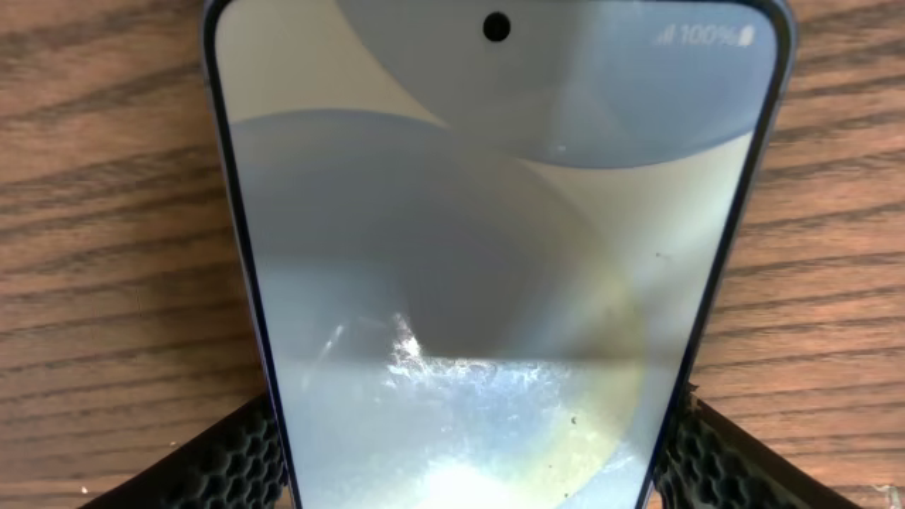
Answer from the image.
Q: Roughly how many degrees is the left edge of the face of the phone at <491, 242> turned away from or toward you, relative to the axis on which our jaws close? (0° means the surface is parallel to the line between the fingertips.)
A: 2 degrees away.
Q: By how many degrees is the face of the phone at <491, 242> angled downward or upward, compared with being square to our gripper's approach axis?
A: 1 degree down.
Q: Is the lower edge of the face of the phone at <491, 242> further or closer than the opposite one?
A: Further.
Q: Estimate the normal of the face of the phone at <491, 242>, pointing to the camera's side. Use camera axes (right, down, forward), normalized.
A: [-0.03, 0.45, -0.89]
